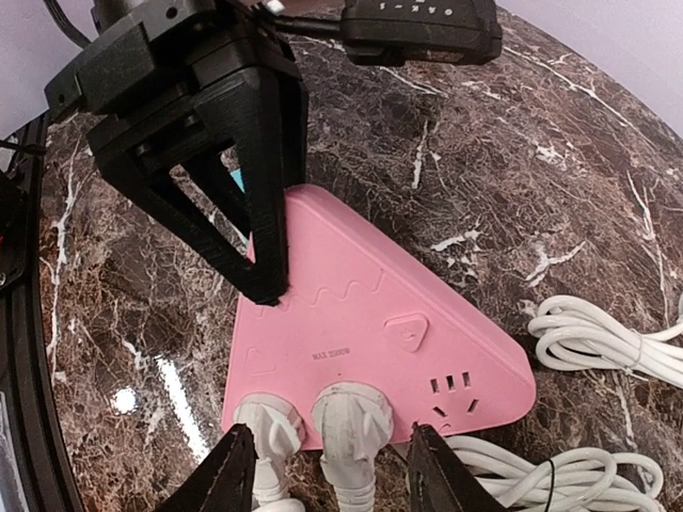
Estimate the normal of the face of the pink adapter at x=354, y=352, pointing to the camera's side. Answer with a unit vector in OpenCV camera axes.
[-0.18, 0.26, -0.95]
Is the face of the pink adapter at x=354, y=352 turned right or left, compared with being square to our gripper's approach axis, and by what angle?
Left by 12 deg
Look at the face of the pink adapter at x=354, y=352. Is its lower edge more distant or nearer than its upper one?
More distant
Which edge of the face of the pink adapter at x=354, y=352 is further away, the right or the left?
Left
